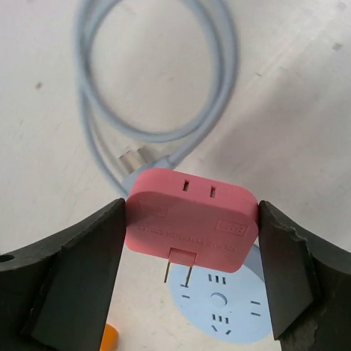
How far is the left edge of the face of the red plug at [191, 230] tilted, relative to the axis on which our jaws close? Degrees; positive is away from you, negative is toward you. 6
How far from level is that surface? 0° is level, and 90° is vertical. 22 degrees
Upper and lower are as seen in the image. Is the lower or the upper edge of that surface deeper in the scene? lower
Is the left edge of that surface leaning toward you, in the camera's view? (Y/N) N
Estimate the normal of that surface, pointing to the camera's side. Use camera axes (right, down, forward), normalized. (-0.19, 0.62, -0.76)
